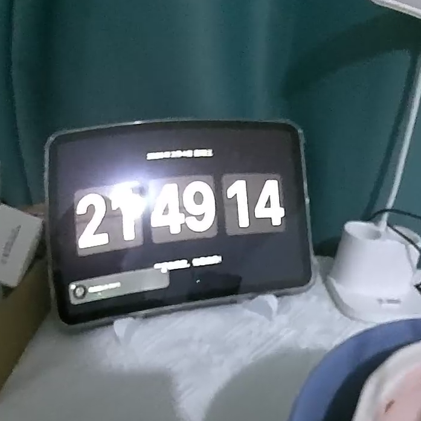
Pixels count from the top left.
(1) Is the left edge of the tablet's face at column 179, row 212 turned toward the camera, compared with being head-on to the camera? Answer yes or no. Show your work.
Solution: Normal (right, down, forward): (0.22, -0.20, -0.95)
Result: Yes
